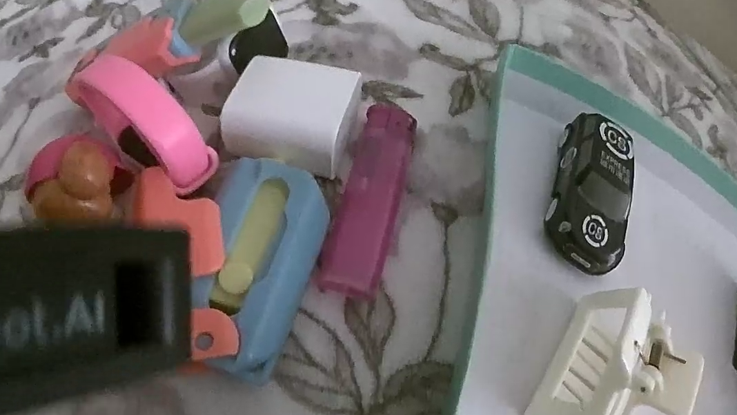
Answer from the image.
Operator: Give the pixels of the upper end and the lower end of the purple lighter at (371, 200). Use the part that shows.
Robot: (392, 104) and (346, 297)
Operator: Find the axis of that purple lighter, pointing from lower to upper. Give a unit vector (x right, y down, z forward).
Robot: x=0.21, y=-0.83, z=0.52
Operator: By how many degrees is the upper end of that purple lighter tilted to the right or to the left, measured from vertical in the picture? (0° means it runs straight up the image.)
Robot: right by 13°
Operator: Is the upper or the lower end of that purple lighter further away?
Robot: upper
